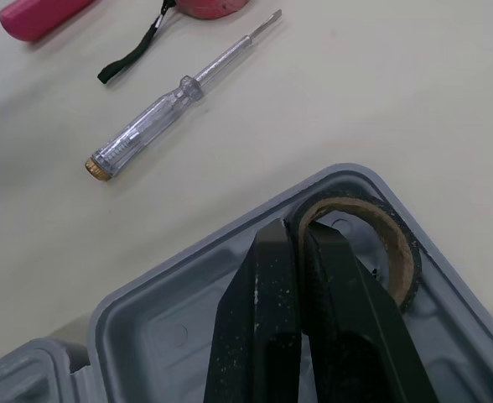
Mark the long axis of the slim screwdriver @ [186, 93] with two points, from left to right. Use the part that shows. [92, 174] and [282, 12]
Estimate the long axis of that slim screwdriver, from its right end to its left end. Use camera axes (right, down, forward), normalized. (-0.71, 0.69, -0.13)
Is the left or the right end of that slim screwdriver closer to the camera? left
